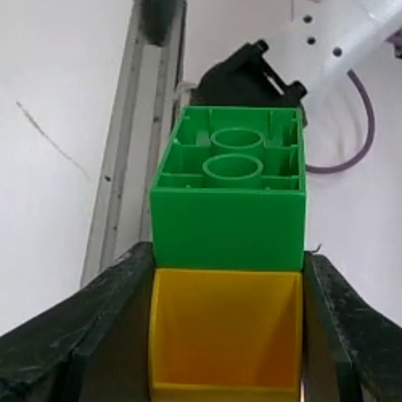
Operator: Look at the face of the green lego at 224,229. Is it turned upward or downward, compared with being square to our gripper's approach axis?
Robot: up
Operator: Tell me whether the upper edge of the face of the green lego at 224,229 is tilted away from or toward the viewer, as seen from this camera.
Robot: toward
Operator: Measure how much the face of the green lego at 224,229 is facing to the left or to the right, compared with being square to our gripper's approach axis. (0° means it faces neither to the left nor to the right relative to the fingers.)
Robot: 5° left
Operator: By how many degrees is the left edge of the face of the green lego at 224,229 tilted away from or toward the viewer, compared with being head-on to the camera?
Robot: 9° away
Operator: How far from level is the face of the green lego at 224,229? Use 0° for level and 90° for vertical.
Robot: 67°
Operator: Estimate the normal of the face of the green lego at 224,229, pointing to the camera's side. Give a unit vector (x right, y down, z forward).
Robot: [-0.16, 0.50, -0.85]
